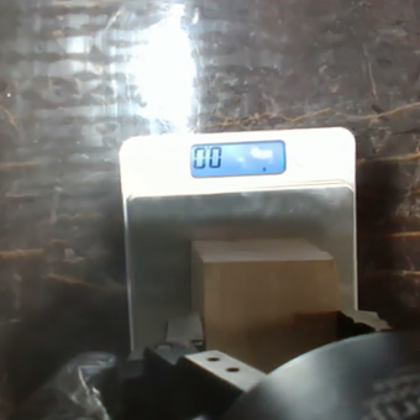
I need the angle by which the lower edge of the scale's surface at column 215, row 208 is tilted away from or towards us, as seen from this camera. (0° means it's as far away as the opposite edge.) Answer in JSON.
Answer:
{"direction": "away", "degrees": 4}
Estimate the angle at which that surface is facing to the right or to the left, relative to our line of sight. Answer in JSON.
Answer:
{"direction": "right", "degrees": 9}
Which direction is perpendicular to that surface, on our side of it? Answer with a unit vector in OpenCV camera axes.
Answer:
[0.14, 0.07, -0.99]
